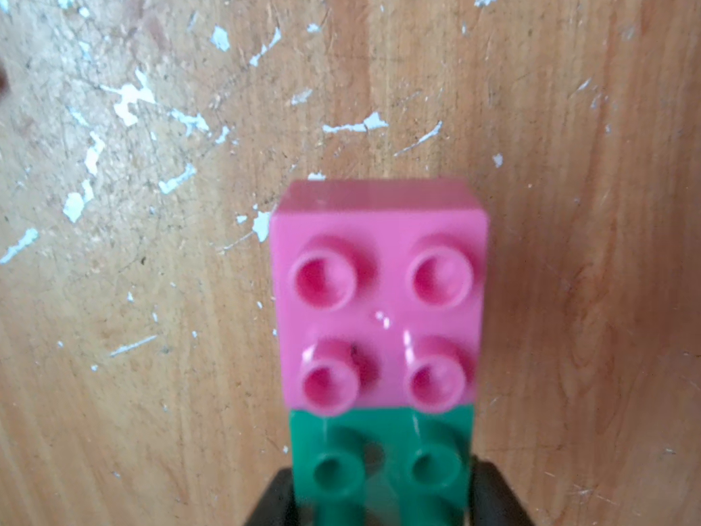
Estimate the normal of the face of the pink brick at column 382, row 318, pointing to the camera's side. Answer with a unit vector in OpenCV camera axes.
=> x=-0.02, y=0.34, z=-0.94
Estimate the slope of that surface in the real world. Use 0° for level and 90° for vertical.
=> 5°
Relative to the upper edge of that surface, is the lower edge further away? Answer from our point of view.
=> yep
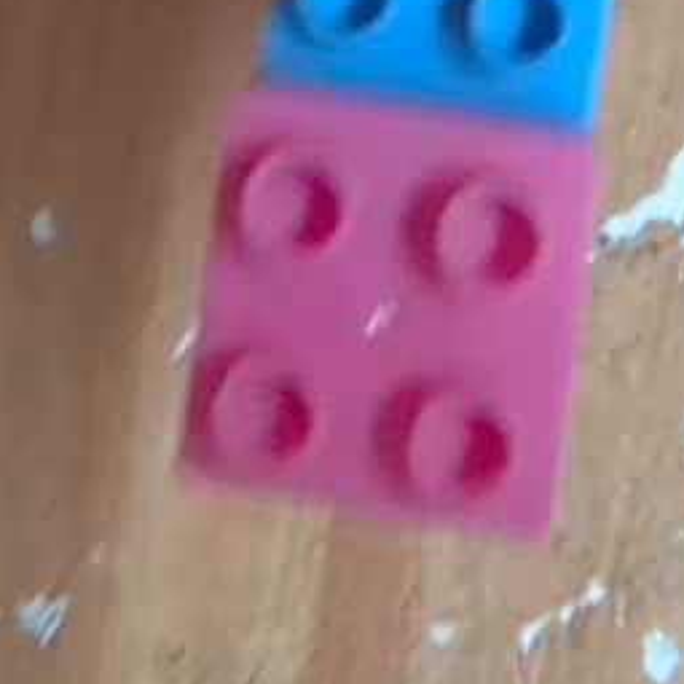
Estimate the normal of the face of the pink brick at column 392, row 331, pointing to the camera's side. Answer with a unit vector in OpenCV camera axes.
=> x=-0.09, y=0.09, z=-0.99
